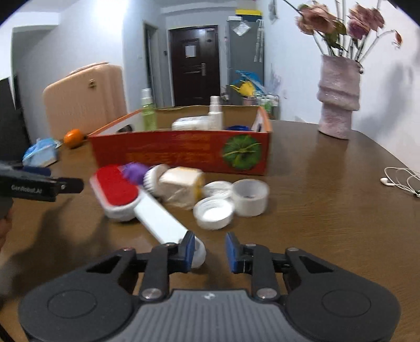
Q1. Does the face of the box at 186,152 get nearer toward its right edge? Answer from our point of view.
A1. yes

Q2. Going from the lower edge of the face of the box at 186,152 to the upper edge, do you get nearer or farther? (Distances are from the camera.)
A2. nearer

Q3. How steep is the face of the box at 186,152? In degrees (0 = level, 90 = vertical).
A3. 89°

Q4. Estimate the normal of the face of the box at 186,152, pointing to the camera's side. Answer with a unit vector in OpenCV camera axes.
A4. (-0.19, 0.51, -0.84)

